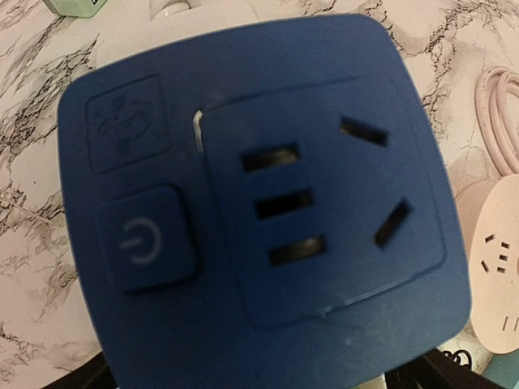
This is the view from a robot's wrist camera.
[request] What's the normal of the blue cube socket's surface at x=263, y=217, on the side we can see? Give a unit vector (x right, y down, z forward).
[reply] [0.05, -0.13, -0.99]
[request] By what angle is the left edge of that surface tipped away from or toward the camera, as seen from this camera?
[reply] 4 degrees toward.
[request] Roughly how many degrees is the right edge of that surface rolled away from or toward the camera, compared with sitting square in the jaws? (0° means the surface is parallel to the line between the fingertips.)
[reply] 5 degrees away.
